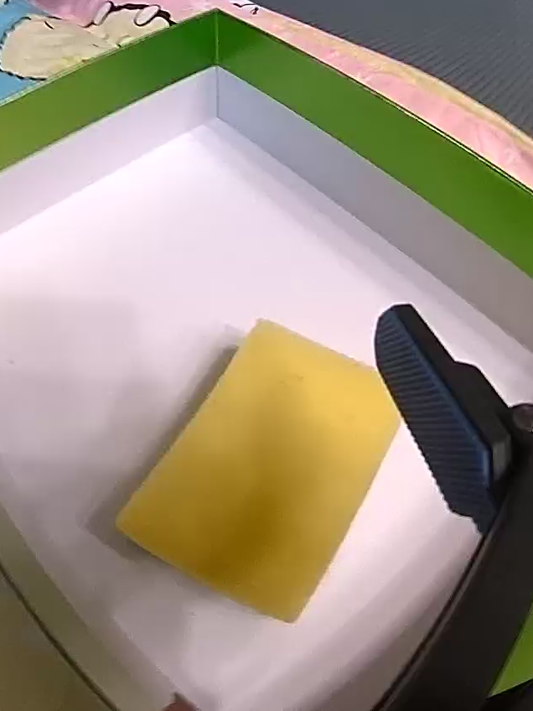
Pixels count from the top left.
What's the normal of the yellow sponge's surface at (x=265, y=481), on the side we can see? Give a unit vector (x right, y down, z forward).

x=0.04, y=-0.40, z=-0.91

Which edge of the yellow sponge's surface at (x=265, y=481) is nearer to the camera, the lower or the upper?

Lower.

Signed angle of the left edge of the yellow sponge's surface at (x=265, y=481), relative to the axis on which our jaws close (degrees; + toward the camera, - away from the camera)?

-5

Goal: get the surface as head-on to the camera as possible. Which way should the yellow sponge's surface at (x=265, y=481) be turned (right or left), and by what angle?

Turn it 3 degrees left.

